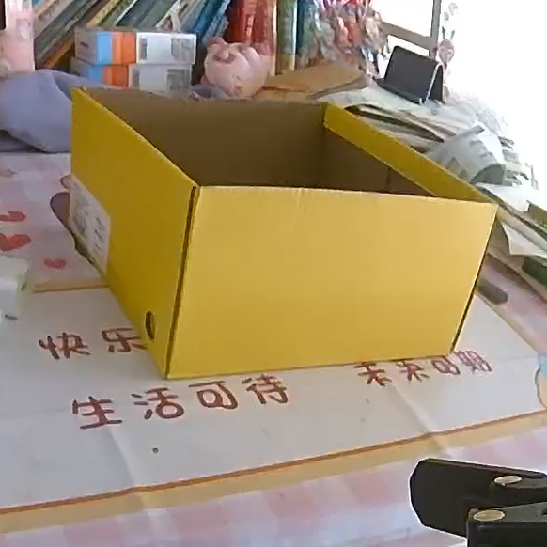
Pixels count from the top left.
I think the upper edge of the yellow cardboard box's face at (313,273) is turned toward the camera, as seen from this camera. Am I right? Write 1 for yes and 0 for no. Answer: 1
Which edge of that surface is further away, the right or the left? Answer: Right.
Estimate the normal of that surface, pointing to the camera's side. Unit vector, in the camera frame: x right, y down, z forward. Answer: [0.47, 0.49, -0.73]
